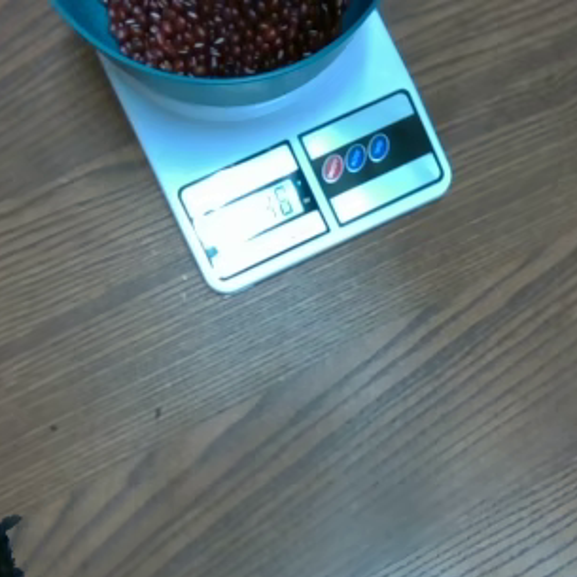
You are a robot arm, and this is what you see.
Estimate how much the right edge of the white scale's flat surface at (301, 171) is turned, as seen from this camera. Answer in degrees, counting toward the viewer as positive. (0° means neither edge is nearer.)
-4
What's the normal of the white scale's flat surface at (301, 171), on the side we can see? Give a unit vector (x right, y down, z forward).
(0.05, -0.06, -1.00)
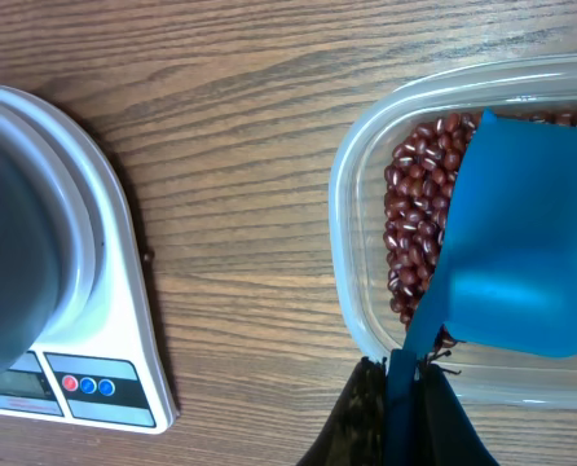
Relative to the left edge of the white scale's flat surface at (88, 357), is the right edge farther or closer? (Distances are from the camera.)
closer
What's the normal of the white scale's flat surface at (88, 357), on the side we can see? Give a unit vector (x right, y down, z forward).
(-0.43, 0.34, -0.84)
